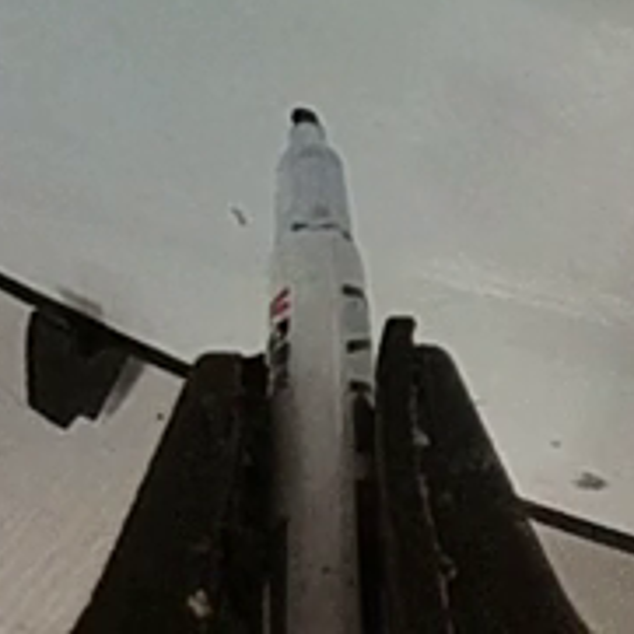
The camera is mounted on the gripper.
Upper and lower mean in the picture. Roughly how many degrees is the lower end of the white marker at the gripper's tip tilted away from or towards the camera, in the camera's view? 56 deg towards the camera
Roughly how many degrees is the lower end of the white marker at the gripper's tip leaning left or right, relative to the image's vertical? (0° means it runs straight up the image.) 1 deg right
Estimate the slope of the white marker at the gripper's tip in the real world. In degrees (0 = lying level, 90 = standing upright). 39 deg
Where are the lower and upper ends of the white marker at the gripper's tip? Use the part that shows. x=321, y=632 and x=315, y=110
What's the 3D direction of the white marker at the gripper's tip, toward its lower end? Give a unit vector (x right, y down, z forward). [0.01, 0.57, -0.82]
